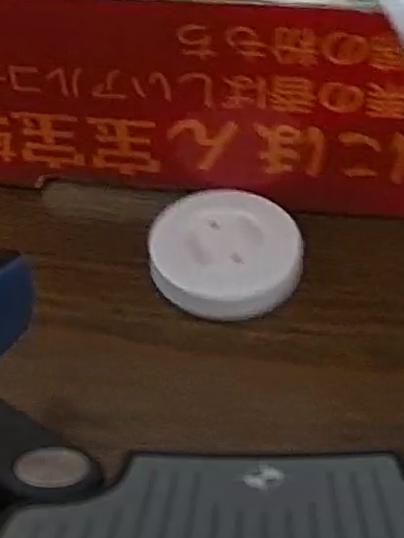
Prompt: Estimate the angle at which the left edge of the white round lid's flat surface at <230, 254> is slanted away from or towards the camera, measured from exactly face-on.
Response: 1 deg away from the camera

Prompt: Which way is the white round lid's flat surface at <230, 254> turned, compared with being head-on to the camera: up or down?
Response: Up

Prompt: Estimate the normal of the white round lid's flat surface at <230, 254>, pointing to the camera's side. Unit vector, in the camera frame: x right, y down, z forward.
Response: [-0.04, -0.62, -0.78]

